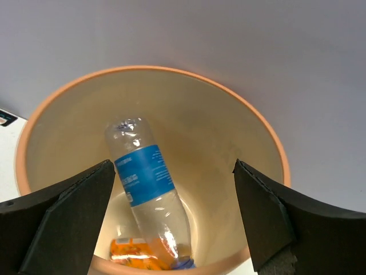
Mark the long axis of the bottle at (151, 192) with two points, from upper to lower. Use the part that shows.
(124, 119) and (181, 273)
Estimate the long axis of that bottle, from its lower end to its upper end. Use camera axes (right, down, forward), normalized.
(-0.39, -0.87, 0.30)
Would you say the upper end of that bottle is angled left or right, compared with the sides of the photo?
left
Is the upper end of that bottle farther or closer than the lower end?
farther
